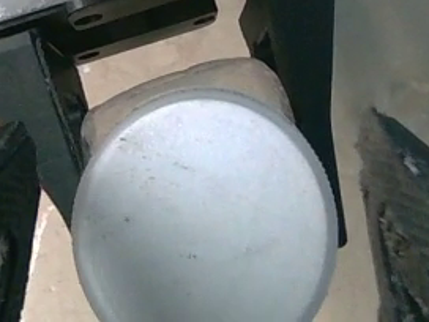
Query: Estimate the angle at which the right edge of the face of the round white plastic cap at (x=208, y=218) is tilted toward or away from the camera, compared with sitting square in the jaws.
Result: 1 degree toward
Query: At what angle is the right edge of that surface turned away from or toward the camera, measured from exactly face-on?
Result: 0 degrees
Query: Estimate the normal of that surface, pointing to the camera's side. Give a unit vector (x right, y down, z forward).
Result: x=0.00, y=0.03, z=-1.00
